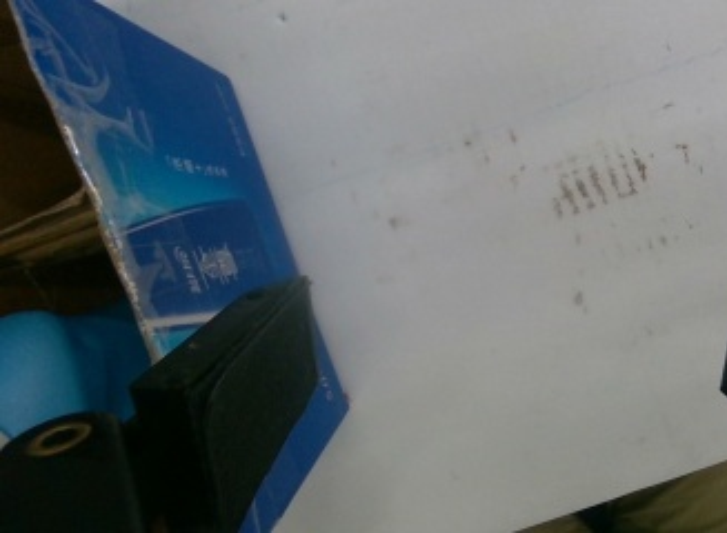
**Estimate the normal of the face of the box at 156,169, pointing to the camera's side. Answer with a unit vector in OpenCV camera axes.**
(0.93, -0.31, -0.20)

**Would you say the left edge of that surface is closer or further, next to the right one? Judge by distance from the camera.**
closer

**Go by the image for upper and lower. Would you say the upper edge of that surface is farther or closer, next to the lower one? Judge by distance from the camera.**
farther

